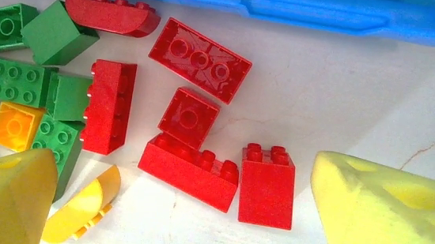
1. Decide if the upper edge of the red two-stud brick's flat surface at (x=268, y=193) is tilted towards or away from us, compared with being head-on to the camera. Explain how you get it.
Normal (right, down, forward): [-0.06, 0.16, -0.99]
Result: Towards.
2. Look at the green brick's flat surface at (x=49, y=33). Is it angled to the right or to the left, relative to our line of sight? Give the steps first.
Normal (right, down, forward): [-0.08, 0.18, -0.98]
Result: Left.
